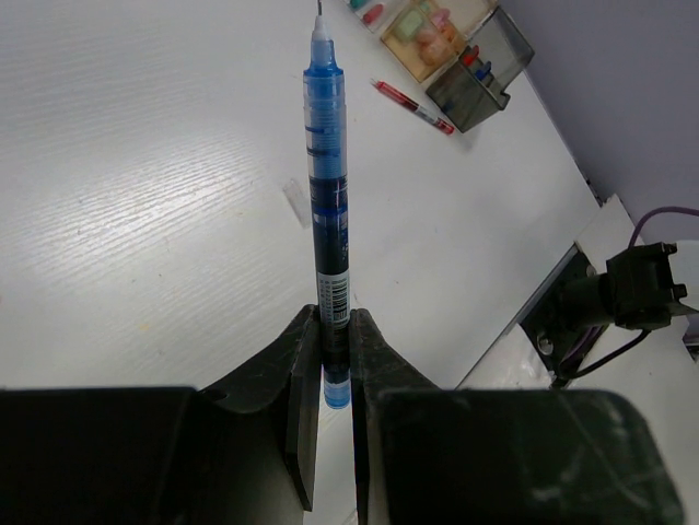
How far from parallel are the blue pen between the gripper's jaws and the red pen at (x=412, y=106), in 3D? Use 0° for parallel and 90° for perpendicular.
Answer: 58 deg
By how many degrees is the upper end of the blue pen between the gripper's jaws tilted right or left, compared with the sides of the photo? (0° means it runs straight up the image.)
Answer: Left by 3 deg
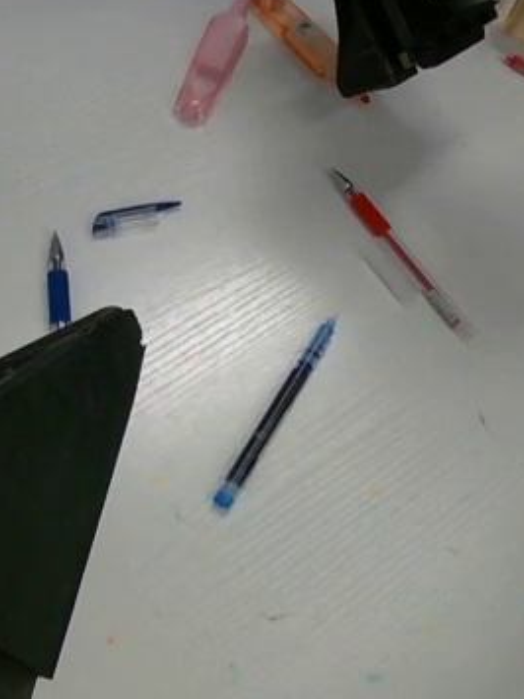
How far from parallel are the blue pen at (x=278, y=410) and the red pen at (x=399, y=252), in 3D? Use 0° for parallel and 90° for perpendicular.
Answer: 69 deg
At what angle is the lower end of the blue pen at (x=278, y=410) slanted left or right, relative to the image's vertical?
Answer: Left by 32 deg
